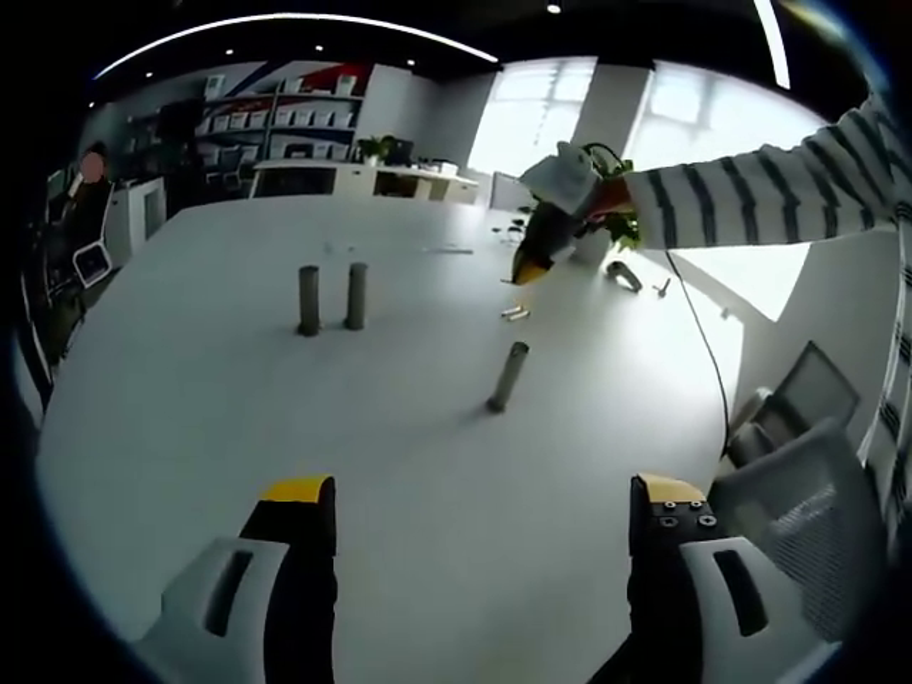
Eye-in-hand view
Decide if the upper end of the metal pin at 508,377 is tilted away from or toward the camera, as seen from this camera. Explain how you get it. Ends: upper 522,342; lower 494,412
Axis, lower to upper (right, down, forward): [0.20, -0.80, -0.56]
Result: toward the camera
